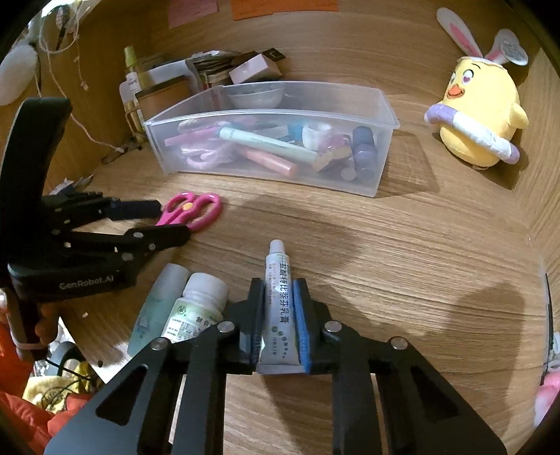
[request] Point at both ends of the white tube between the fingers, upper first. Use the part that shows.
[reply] (277,239) and (279,374)
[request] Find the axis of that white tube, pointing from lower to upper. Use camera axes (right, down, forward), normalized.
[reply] (-0.02, -0.59, 0.81)
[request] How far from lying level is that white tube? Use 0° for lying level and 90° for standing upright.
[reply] 10°
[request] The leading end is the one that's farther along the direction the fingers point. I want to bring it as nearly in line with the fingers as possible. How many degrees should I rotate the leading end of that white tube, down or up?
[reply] Turn it 23° down
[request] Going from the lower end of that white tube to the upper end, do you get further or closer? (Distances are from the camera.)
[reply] Further
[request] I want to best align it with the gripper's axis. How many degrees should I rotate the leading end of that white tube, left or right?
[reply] 0°
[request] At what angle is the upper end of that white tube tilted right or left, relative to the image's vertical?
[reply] 1° left
